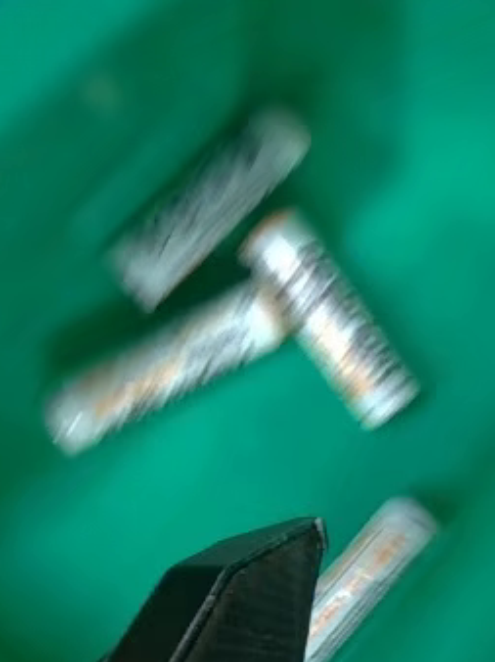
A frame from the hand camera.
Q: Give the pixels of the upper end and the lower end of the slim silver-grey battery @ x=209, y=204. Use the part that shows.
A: x=294, y=118 and x=124, y=290
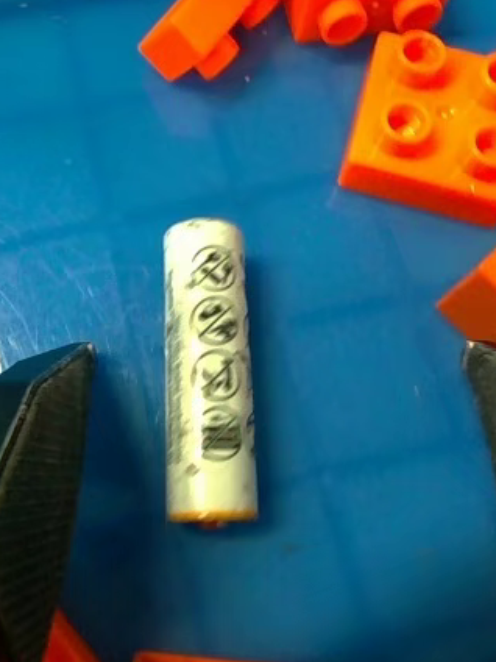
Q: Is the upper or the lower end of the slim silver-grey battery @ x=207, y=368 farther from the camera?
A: upper
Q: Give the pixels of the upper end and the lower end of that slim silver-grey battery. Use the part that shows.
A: x=198, y=219 and x=217, y=523
